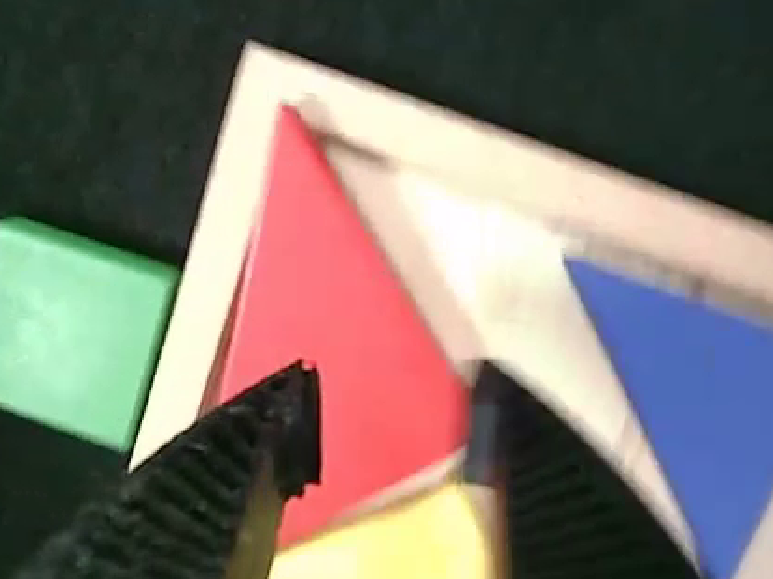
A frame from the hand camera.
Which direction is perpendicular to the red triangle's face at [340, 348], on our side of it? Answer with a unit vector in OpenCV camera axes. (-0.11, 0.21, -0.97)
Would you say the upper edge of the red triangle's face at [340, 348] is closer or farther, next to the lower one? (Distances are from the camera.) closer
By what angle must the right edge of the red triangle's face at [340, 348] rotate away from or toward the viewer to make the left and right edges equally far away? turn it 10° away from the viewer
